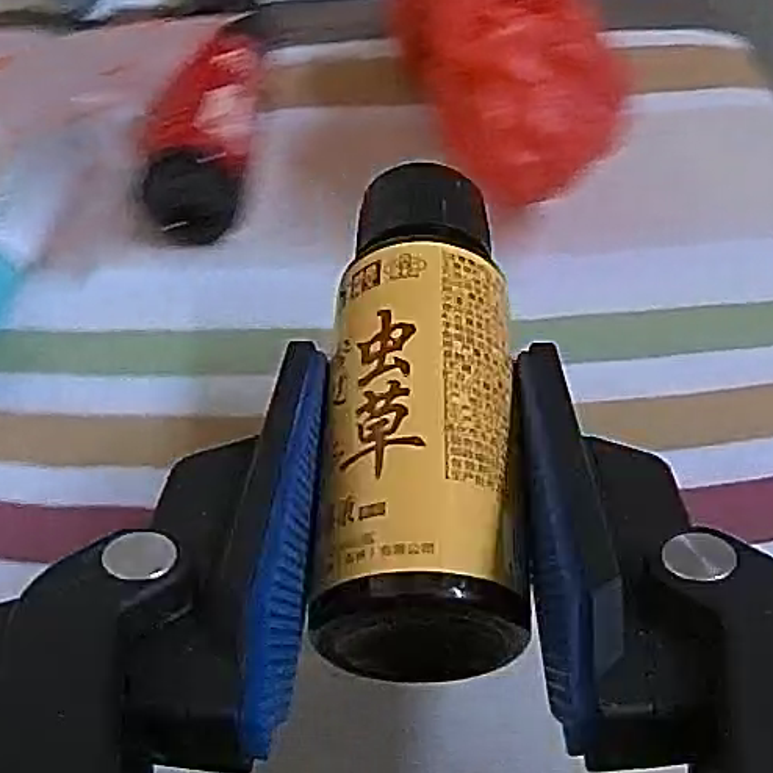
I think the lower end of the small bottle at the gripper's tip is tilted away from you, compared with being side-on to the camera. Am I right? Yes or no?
No.

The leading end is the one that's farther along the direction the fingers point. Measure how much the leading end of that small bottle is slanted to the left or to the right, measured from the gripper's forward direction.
0°.

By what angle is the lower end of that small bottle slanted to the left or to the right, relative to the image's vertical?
0°.

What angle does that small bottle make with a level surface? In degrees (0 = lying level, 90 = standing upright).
4°.

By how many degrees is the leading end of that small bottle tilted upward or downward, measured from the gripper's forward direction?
Up by 24°.

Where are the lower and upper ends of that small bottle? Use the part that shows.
[418, 682] and [420, 163]

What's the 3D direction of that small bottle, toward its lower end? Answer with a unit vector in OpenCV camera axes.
(-0.03, 0.80, -0.60)

